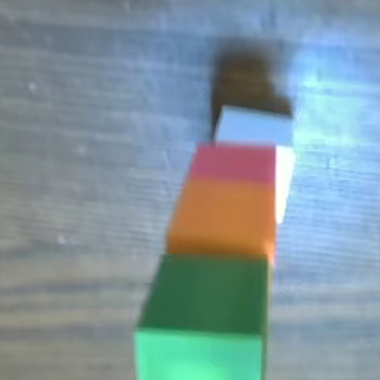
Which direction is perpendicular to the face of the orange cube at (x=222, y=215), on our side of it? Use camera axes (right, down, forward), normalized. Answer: [-0.01, -0.84, -0.54]
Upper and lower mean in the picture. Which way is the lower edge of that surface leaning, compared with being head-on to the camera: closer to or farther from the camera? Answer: closer
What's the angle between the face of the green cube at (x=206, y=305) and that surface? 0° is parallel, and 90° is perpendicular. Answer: 4 deg
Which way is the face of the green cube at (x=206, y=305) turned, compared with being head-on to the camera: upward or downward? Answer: up
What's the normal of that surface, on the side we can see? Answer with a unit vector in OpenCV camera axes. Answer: [-0.07, -0.82, -0.57]
